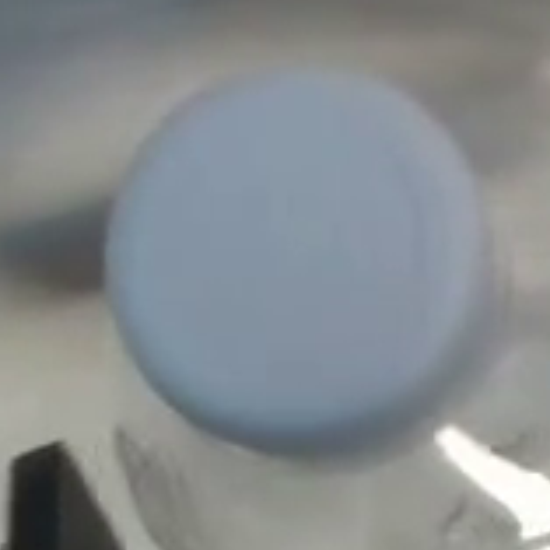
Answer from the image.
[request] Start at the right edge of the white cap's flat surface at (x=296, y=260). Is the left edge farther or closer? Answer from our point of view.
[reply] farther
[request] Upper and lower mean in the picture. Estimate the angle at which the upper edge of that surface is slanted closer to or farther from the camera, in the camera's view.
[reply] 4° farther
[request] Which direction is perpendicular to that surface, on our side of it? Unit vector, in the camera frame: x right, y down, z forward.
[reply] x=-0.17, y=-0.07, z=-0.98
